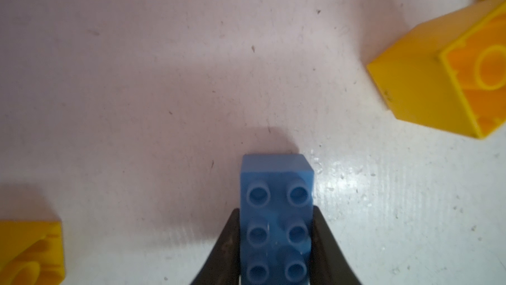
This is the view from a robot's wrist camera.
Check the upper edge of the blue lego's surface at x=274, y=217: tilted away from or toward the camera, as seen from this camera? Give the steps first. Normal (right, down, forward): x=-0.03, y=0.19, z=-0.98
Result: toward
